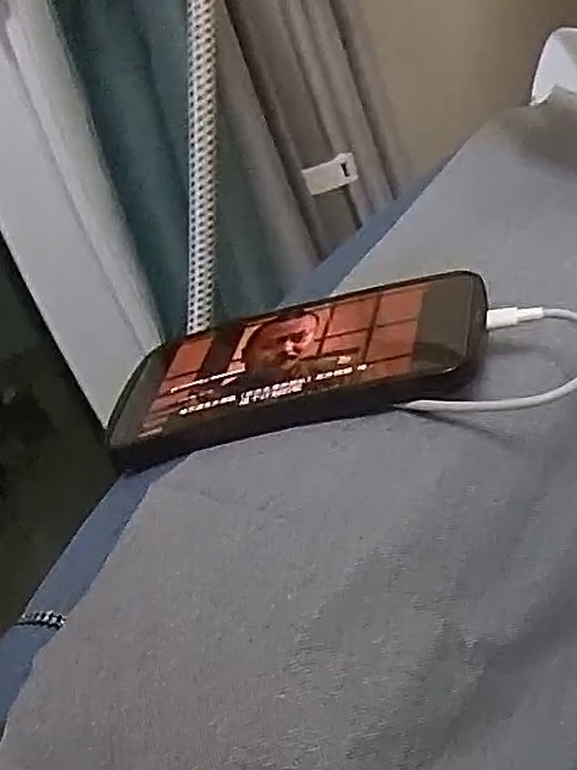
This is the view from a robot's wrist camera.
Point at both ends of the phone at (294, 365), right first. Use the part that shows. (490, 317) and (104, 425)
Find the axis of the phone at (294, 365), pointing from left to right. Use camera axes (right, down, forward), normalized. (0.94, -0.22, -0.27)
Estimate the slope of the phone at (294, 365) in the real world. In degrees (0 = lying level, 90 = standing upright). 6°
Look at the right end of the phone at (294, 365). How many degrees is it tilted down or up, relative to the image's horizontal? Up by 16°
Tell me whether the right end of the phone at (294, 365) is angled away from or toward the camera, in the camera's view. Toward
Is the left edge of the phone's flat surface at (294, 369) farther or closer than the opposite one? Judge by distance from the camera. Farther
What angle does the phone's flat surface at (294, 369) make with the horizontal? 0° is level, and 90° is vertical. 7°
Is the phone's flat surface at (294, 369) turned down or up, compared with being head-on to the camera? Up
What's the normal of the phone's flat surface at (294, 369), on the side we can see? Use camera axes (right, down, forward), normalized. (-0.34, -0.79, -0.51)
